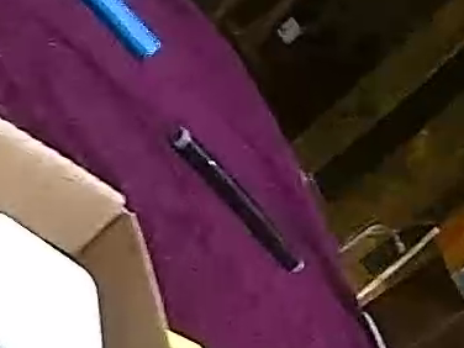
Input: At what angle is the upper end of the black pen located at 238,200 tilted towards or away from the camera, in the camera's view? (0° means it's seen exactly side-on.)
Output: 36° towards.
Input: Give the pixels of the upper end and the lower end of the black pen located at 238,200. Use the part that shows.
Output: 173,133 and 299,272
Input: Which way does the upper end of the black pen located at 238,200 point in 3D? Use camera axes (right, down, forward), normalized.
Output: [-0.59, -0.58, -0.56]
